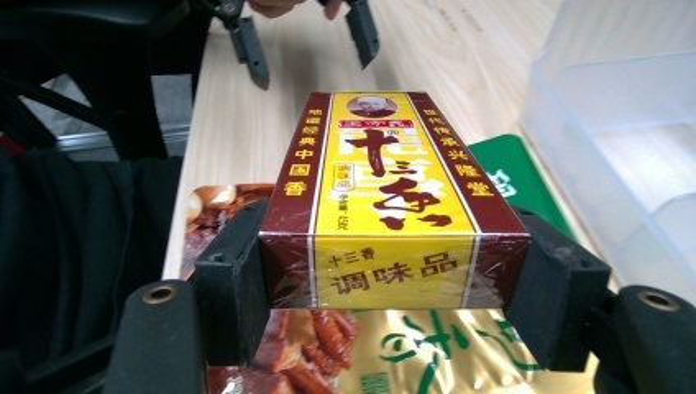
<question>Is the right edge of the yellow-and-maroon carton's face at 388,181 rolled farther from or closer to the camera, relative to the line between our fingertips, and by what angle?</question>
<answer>0 degrees</answer>
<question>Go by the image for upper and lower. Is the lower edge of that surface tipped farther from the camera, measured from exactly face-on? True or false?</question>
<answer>false</answer>
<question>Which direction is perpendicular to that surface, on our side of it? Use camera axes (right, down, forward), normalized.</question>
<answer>x=0.00, y=-0.84, z=-0.55</answer>
